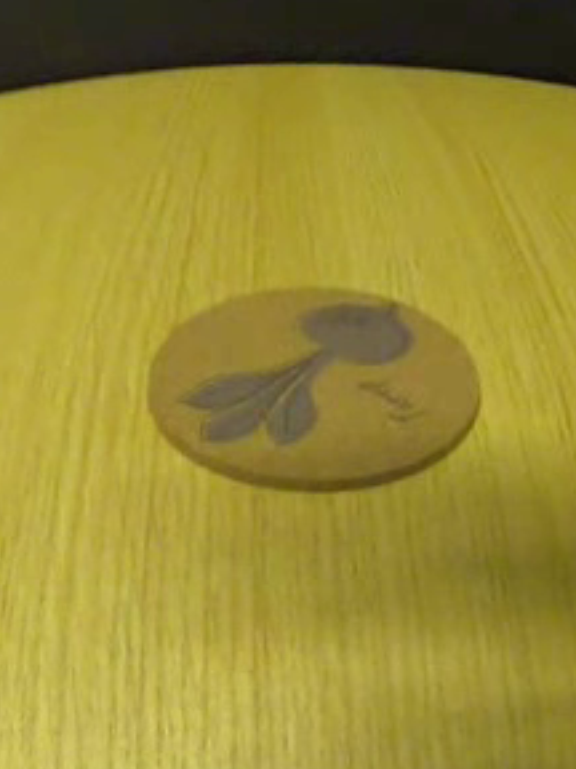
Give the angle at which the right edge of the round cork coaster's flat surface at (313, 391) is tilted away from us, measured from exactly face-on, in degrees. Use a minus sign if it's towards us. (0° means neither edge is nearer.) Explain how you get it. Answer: Normal (right, down, forward): (0.03, -0.72, -0.69)
Result: 5
